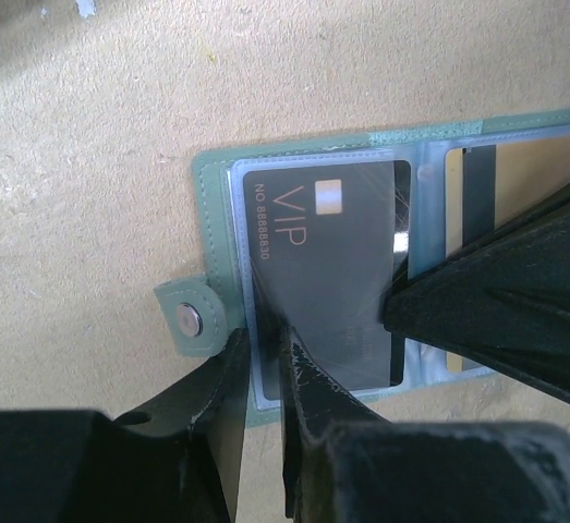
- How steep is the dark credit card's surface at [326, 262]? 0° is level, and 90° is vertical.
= 3 degrees.
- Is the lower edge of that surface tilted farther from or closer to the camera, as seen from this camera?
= Farther.
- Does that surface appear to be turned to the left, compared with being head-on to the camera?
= No.
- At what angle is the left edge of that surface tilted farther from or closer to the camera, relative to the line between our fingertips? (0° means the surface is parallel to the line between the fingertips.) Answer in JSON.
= {"direction": "closer", "degrees": 8}
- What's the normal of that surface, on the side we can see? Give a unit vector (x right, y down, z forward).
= x=0.15, y=0.25, z=-0.96
